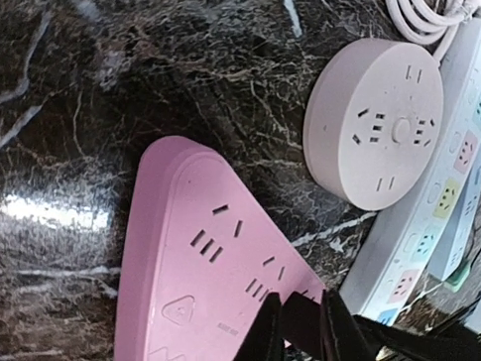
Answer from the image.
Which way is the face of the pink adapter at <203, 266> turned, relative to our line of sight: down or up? down
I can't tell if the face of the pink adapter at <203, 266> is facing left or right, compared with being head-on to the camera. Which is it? right
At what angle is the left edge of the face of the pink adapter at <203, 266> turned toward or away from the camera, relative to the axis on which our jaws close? toward the camera by 46 deg
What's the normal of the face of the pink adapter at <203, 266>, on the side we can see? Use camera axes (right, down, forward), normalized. (0.60, 0.26, -0.76)
